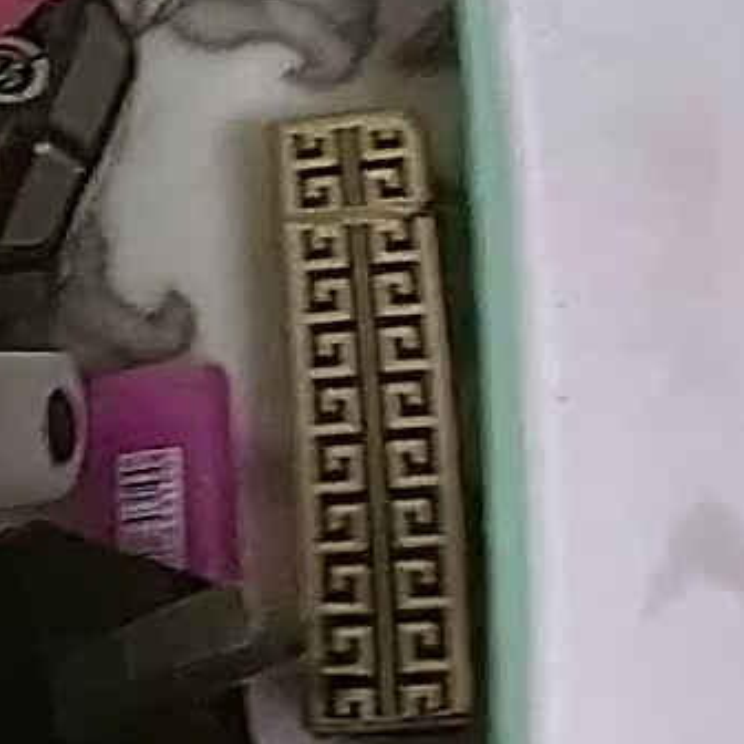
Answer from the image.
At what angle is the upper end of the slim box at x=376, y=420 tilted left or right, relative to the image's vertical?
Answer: Left by 4°
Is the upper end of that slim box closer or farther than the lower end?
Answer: Farther
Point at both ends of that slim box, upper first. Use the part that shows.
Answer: x=348, y=112 and x=394, y=730
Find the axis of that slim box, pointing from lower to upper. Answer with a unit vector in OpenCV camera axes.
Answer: (-0.07, -0.93, 0.35)
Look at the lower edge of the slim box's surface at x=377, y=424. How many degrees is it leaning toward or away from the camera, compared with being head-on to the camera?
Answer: Toward by 17°
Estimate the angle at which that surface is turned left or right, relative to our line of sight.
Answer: Left by 5°
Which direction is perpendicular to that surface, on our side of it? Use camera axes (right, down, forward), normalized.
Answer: (-0.09, -0.33, -0.94)
